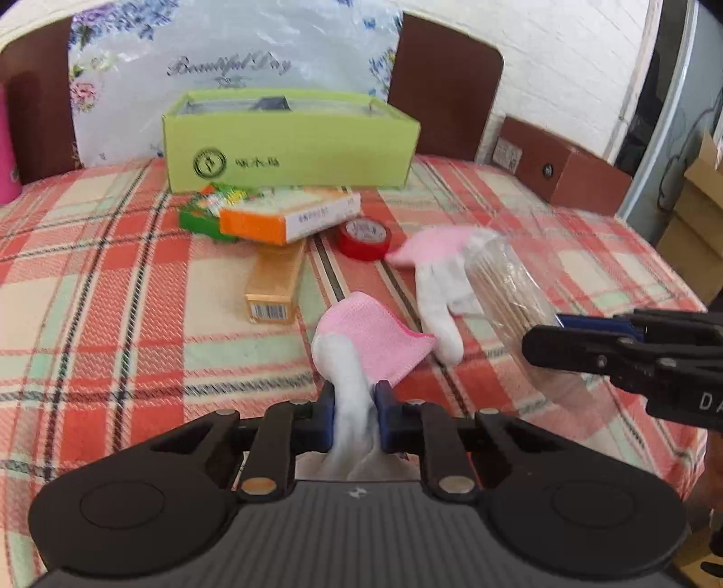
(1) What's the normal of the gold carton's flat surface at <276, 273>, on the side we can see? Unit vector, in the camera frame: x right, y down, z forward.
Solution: x=0.13, y=-0.72, z=-0.68
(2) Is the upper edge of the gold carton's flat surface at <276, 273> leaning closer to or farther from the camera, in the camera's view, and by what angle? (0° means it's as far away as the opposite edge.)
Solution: Farther by 50°
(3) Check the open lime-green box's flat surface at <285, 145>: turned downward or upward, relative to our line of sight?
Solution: Down
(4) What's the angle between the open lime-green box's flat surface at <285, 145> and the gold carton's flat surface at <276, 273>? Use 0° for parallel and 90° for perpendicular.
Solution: 88°
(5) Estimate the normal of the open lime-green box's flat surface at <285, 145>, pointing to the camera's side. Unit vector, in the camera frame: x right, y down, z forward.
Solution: x=0.30, y=0.71, z=-0.63
